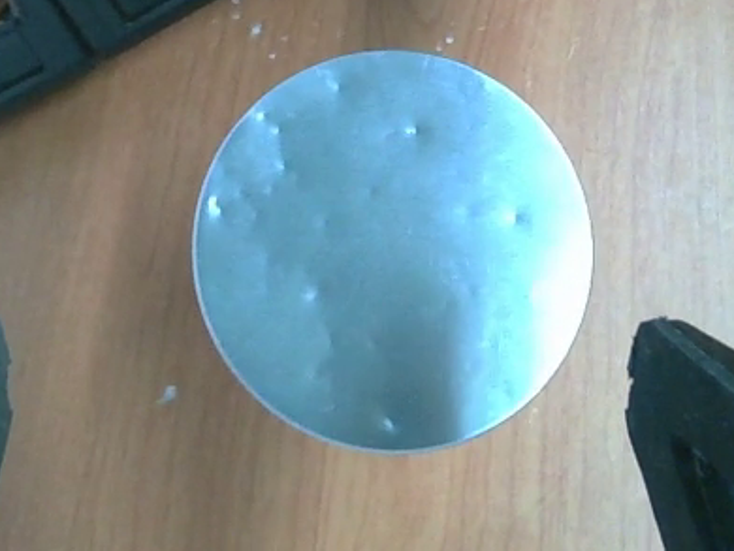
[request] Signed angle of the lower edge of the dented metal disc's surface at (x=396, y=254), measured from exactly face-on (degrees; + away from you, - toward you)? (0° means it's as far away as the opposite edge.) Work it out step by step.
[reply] Normal (right, down, forward): [-0.03, -0.07, -1.00]
Result: -5
